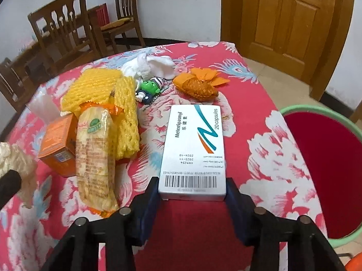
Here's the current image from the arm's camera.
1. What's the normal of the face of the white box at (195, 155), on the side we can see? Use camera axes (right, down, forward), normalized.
(-0.08, -0.58, -0.81)
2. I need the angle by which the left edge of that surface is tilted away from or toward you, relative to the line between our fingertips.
away by 1°
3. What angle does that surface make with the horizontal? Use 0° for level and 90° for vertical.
3°
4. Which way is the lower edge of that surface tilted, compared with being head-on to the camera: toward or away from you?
toward
